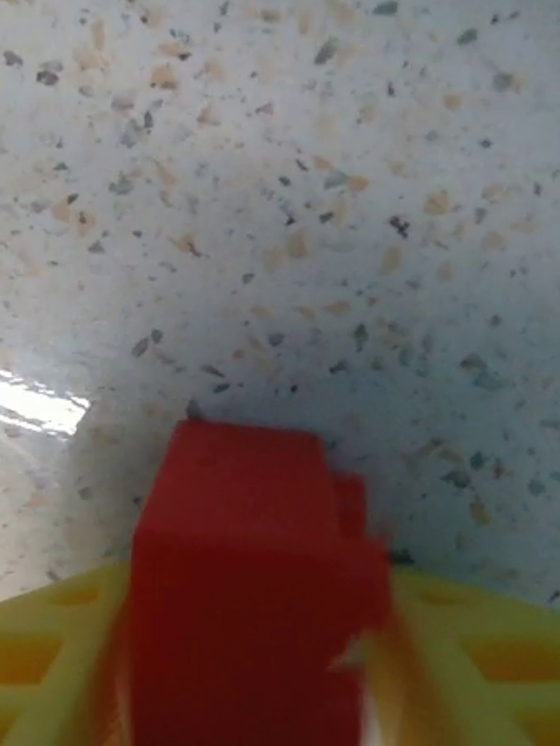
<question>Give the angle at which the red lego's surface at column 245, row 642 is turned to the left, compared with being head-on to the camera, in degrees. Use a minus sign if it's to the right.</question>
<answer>4</answer>
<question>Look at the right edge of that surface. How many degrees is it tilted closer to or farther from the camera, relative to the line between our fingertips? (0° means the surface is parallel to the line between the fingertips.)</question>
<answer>Closer by 3 degrees</answer>
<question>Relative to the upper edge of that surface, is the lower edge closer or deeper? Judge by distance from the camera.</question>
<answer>Deeper</answer>
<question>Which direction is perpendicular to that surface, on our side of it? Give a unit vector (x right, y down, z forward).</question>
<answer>[-0.01, 0.28, -0.96]</answer>
